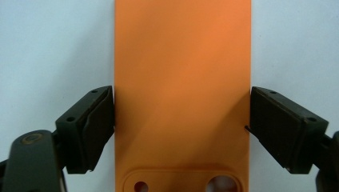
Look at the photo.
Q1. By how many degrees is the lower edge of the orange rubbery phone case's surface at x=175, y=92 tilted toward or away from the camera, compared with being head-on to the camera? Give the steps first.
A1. Normal (right, down, forward): (-0.02, 0.02, -1.00)
Result: 0°.

